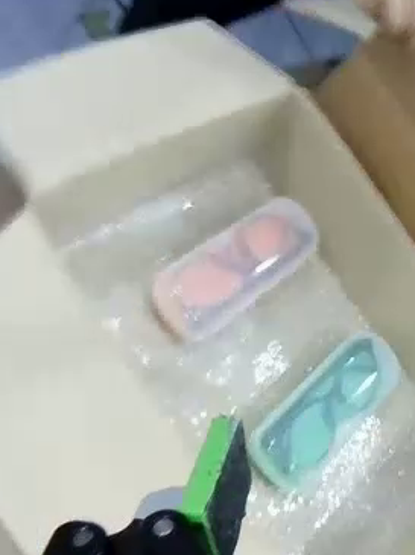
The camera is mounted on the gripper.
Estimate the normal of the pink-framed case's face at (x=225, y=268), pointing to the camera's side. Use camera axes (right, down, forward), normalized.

x=0.32, y=-0.19, z=-0.93

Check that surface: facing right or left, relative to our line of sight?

Right

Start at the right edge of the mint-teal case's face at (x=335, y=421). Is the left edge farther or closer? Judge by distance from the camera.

Closer

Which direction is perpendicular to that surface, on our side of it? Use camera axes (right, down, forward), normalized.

x=0.37, y=-0.20, z=-0.91

